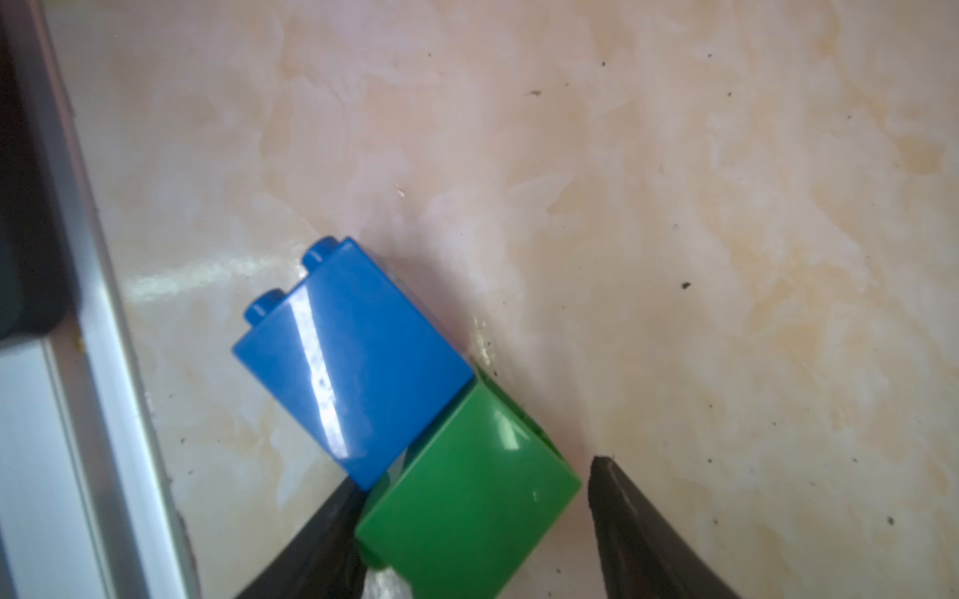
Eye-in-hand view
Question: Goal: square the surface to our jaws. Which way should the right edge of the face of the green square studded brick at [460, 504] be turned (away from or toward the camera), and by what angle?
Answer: turn it 8 degrees toward the camera

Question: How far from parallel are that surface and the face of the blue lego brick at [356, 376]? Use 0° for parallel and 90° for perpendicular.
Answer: 1 degree

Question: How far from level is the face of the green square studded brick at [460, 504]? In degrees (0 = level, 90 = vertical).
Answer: 3 degrees

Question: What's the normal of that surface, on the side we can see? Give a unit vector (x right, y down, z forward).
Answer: [0.12, 0.04, -0.99]

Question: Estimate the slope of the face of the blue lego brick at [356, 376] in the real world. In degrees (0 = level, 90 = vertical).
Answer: 3 degrees

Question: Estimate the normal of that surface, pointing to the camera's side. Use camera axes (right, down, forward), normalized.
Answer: [0.11, 0.03, -0.99]

